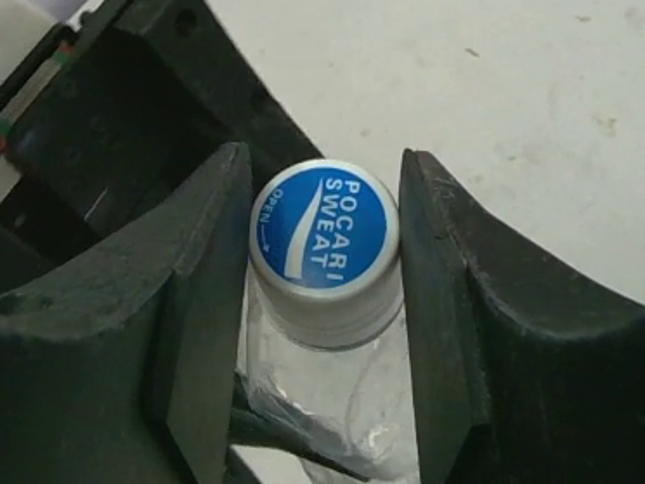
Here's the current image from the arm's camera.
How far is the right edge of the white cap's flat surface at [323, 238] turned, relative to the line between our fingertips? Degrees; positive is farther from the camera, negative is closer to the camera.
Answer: 0
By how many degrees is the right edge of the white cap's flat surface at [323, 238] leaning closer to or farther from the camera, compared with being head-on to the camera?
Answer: Closer to the camera by 1°.
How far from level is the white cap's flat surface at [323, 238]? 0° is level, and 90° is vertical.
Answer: 19°.
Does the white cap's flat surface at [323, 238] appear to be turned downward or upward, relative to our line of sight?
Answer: Upward.
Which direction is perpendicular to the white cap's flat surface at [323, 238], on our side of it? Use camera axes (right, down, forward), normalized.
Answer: [-0.01, -0.33, -0.94]
